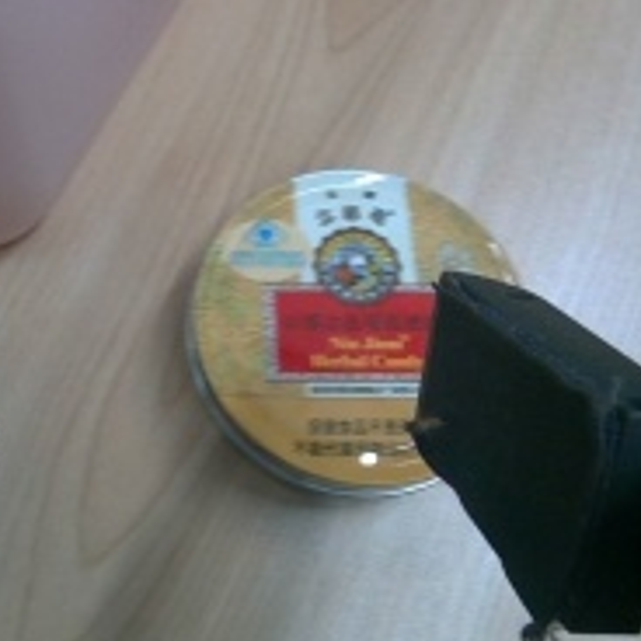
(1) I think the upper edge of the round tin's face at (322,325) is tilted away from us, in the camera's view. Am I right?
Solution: yep
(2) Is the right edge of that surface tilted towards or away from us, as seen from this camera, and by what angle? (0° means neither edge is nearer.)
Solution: away by 12°
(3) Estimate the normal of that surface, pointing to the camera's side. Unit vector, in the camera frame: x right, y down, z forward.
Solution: (0.20, -0.33, -0.92)
